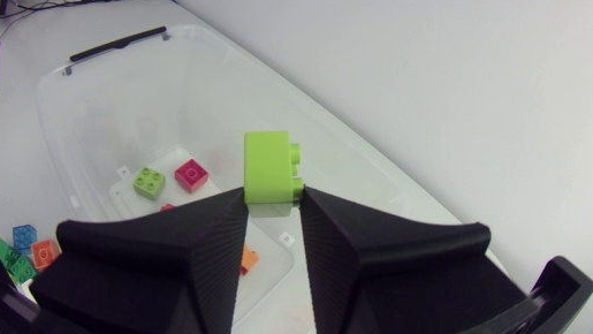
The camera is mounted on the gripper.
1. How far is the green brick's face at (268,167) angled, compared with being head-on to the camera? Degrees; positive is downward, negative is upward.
-20
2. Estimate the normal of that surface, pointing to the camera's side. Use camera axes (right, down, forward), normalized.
x=0.07, y=-0.34, z=-0.94
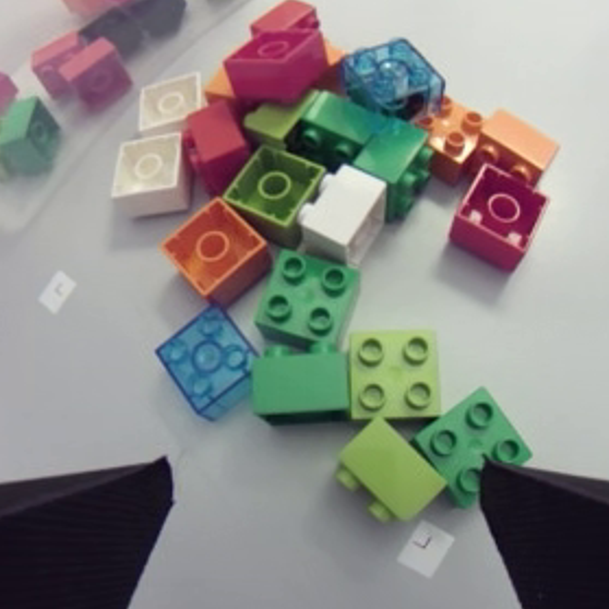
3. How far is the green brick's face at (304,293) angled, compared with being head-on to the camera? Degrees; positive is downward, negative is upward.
-21
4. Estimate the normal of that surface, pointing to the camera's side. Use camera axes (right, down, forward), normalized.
x=-0.08, y=-0.34, z=-0.94
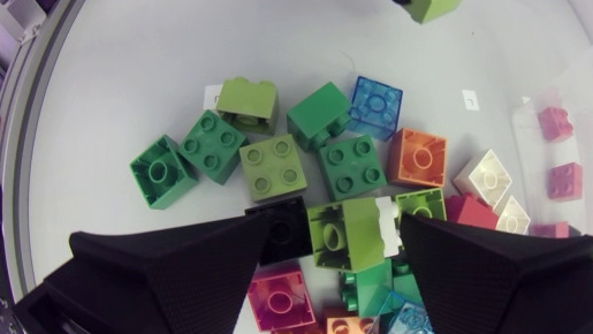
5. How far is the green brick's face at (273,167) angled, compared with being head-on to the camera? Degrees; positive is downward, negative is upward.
-11
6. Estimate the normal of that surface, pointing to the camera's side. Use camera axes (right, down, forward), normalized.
x=0.00, y=-0.19, z=-0.98
